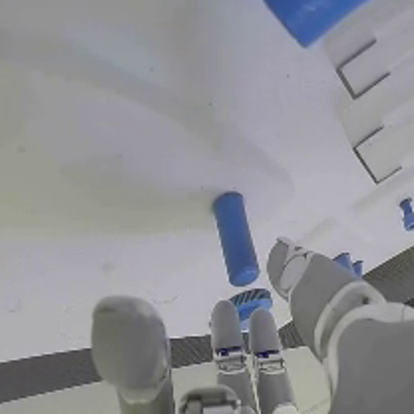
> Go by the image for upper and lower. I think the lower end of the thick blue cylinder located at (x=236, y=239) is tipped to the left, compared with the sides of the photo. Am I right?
no
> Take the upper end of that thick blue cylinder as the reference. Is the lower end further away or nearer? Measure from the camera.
nearer
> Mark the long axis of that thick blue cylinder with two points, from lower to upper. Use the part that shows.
(x=247, y=284) and (x=225, y=193)
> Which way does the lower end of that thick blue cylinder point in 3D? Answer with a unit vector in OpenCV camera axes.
[0.19, 0.73, -0.65]
